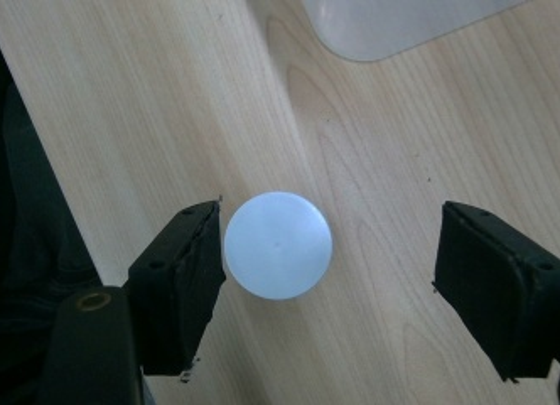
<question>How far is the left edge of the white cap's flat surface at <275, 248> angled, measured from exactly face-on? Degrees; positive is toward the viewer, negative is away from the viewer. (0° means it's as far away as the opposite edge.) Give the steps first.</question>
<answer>Normal (right, down, forward): (-0.07, -0.03, -1.00)
Result: -4</answer>
